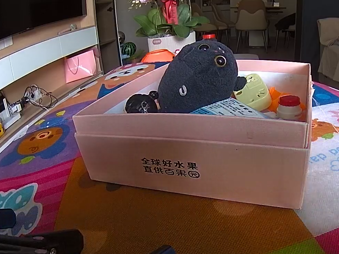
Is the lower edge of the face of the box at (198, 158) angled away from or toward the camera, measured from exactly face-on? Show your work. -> Normal (right, down, forward): (-0.47, 0.38, -0.80)
Result: Away from the camera
